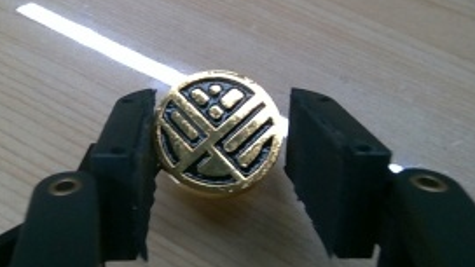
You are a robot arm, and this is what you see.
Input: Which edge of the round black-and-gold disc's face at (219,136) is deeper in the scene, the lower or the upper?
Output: the upper edge
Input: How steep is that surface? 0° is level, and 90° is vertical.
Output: 4°
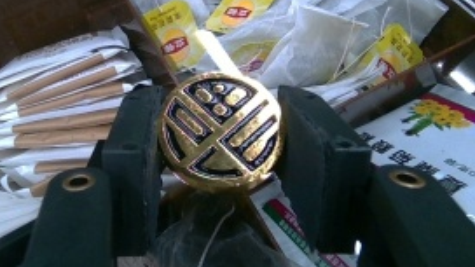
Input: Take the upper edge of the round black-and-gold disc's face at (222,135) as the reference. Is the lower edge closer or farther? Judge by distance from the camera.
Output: closer
